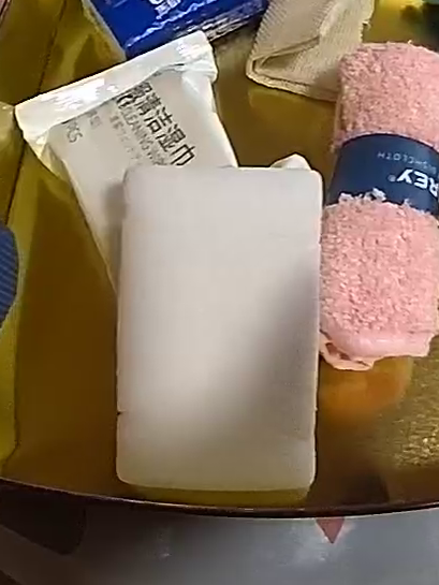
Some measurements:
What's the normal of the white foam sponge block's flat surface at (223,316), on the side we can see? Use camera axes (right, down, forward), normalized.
(0.05, 0.02, -1.00)
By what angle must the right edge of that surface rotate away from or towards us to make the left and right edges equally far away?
Turn it 3 degrees towards us
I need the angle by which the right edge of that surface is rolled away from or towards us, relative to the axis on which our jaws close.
4 degrees away
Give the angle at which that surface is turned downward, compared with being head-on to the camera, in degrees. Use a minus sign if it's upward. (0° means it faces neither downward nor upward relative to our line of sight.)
3
